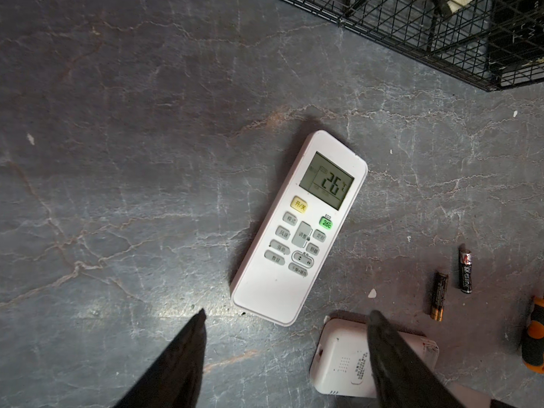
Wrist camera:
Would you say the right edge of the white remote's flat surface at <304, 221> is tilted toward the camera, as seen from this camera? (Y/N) N
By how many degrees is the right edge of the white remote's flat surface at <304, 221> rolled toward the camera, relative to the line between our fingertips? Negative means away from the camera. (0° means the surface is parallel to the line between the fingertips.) -20
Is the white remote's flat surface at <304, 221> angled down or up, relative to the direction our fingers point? up
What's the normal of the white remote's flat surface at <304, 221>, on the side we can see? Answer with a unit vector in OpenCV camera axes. [0.30, 0.17, -0.94]
